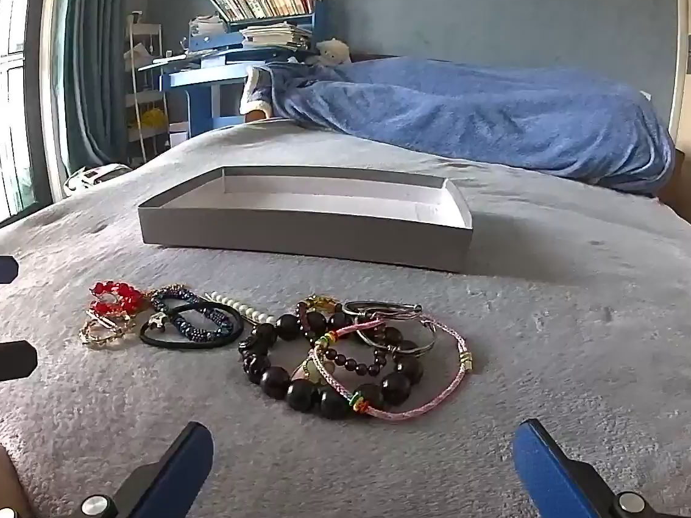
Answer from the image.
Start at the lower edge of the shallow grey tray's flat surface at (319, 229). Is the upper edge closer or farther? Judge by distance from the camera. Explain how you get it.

Normal (right, down, forward): [-0.18, 0.44, -0.88]
Result: closer

